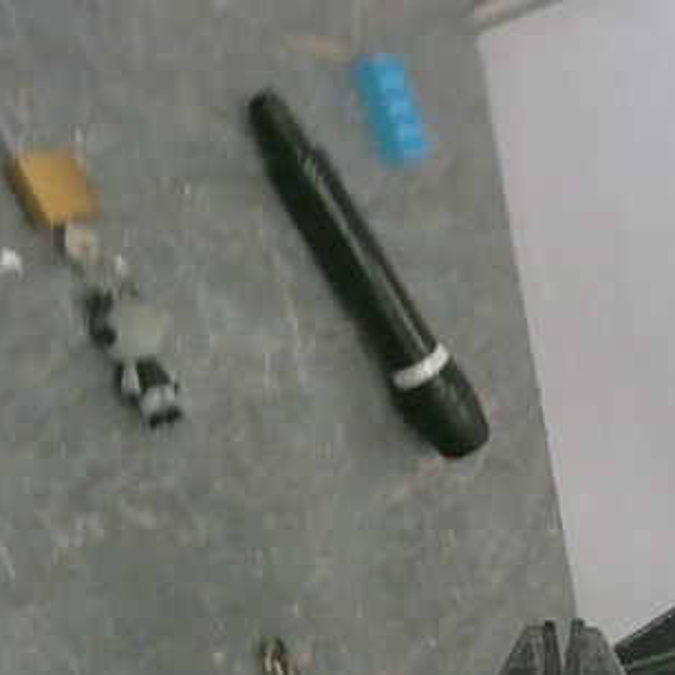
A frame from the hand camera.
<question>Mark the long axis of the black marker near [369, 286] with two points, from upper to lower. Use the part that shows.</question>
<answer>[253, 98] and [472, 452]</answer>
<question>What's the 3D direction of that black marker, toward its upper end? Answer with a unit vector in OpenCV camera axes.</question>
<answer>(-0.52, -0.82, -0.23)</answer>
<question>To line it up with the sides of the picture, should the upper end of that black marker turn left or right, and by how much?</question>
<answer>Turn it 32° right</answer>
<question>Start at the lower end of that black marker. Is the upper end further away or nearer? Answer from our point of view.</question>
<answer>Nearer</answer>
